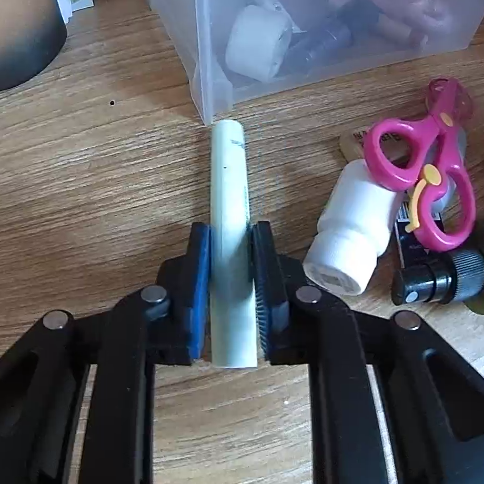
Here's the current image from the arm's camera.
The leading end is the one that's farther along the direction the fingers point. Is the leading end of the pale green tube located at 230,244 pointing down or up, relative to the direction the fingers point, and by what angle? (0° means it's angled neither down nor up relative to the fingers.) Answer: Up by 39°.
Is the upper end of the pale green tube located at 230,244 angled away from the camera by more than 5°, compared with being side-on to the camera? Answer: Yes.
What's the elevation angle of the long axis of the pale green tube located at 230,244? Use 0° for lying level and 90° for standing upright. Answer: 1°.
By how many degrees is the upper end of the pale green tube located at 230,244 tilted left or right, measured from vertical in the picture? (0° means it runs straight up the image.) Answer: Left by 2°.
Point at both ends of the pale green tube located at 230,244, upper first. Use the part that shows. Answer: 226,119 and 235,368
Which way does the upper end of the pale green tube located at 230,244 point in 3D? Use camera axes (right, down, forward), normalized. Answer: x=-0.05, y=-0.94, z=0.33
